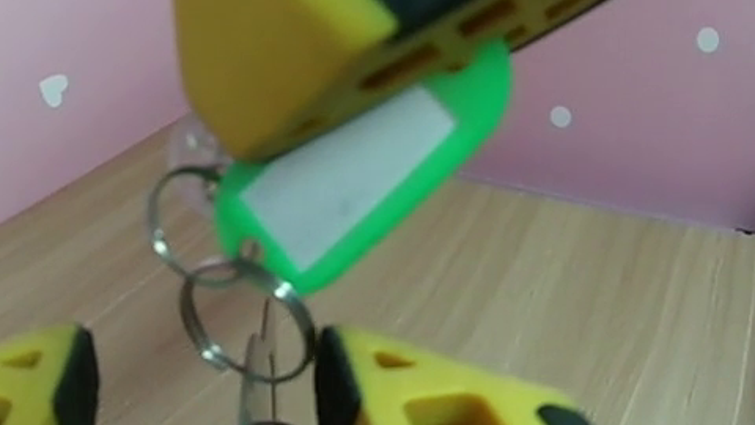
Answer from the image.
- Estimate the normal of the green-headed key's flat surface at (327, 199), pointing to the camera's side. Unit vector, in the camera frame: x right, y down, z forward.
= x=-0.30, y=0.18, z=-0.93
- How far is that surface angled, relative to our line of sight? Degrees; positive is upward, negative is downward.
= -10
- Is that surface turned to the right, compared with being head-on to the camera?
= nope
